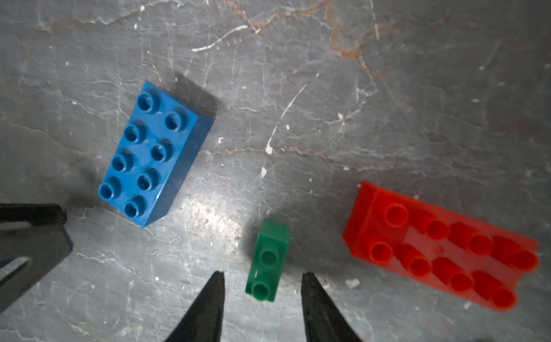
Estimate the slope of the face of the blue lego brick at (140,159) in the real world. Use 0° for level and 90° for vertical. 2 degrees
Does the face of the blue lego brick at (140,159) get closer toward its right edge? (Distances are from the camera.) Yes
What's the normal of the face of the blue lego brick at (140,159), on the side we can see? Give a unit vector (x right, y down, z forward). x=-0.09, y=0.09, z=-0.99
